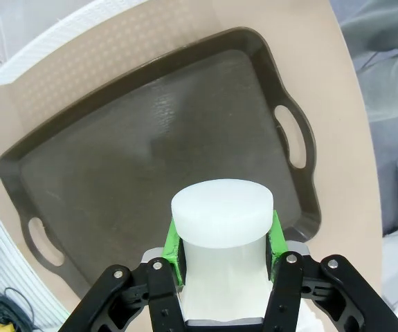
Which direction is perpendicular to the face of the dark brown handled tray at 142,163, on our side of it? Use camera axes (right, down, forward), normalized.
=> x=0.02, y=0.26, z=-0.97
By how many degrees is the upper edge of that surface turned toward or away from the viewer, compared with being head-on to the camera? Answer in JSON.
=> {"direction": "toward", "degrees": 15}
